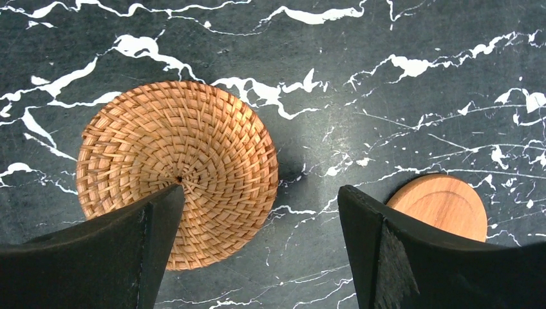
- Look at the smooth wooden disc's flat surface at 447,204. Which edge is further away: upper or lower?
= lower
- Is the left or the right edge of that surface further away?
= right
